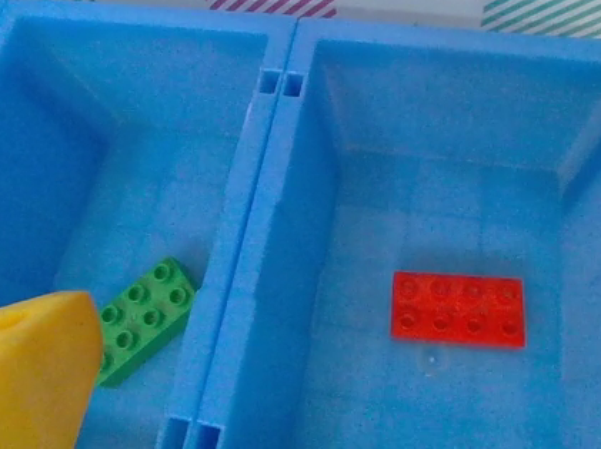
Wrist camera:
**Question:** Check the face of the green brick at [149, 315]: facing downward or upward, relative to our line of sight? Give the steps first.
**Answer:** Normal (right, down, forward): (-0.16, -0.28, -0.95)
Result: up

